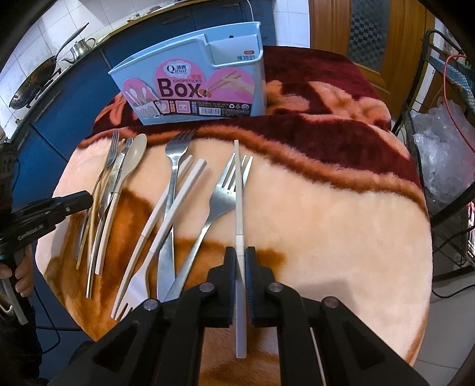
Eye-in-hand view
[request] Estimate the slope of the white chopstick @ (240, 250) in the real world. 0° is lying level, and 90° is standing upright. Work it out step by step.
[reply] Ends: lower (242, 358); upper (237, 139)
Axis, upper to lower (right, down, forward): (0.01, 0.85, -0.53)
Up: (-0.17, -0.48, -0.86)
Result: 2°
